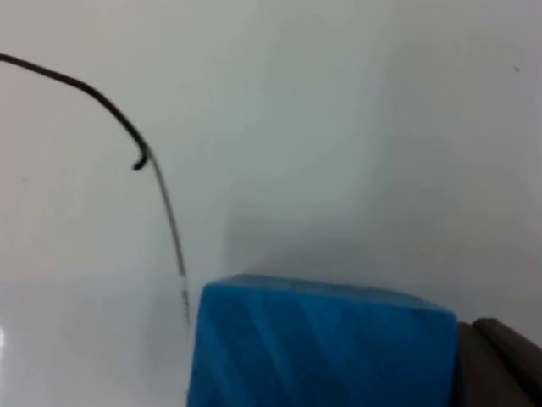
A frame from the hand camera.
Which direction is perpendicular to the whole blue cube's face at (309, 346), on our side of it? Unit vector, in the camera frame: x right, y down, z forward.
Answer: [-0.09, -0.18, -0.98]
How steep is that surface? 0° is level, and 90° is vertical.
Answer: 5 degrees.
